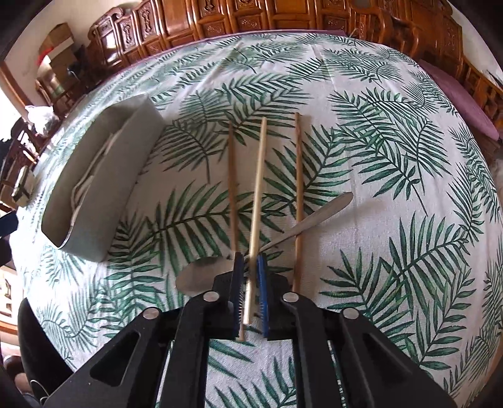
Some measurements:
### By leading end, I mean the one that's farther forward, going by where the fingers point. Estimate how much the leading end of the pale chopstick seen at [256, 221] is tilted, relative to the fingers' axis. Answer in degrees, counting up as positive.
49

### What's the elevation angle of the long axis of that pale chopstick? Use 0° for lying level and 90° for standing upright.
3°.

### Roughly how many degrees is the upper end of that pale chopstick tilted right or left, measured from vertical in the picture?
Right by 5°.

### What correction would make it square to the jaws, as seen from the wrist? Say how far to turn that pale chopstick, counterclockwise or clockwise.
Turn it counterclockwise by 6°.

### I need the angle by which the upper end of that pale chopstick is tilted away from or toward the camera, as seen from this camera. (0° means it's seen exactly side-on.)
Away by 32°.

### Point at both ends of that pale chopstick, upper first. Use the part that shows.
[264, 117] and [246, 325]

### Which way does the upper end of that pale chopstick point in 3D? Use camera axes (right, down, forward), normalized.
(0.08, -0.88, 0.48)

